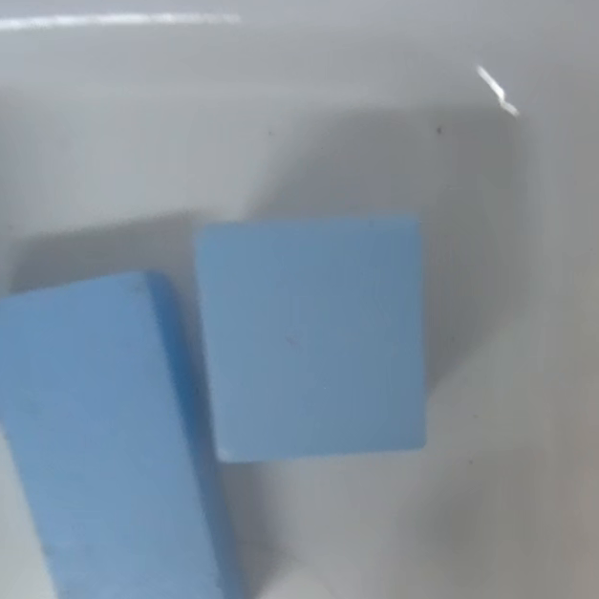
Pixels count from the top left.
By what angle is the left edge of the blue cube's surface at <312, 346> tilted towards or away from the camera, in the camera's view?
1° away from the camera
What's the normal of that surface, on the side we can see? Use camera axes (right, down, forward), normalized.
[-0.03, -0.03, -1.00]
